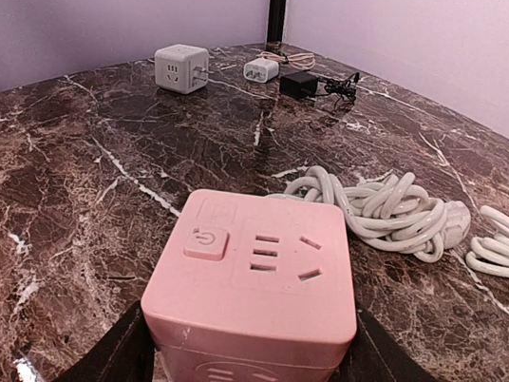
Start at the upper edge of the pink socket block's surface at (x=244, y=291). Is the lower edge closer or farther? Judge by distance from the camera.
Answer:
Closer
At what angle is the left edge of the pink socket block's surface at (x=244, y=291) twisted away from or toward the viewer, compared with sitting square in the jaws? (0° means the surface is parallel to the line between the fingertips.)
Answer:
Toward the viewer by 4 degrees
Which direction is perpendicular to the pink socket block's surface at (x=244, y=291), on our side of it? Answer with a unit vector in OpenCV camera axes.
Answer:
x=0.07, y=-0.80, z=-0.60
